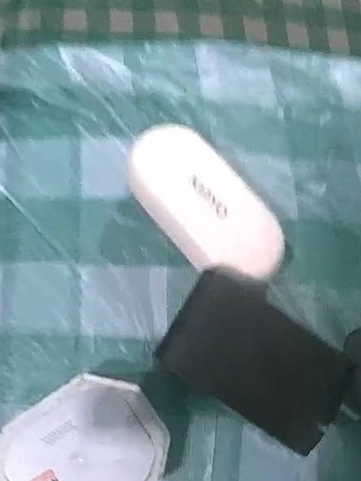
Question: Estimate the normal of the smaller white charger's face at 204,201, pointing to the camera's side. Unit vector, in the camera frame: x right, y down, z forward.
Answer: [0.08, -0.30, -0.95]

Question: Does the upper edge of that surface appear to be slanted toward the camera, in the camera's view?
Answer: Nope

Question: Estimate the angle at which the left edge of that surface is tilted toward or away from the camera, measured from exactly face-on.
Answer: Toward by 8 degrees

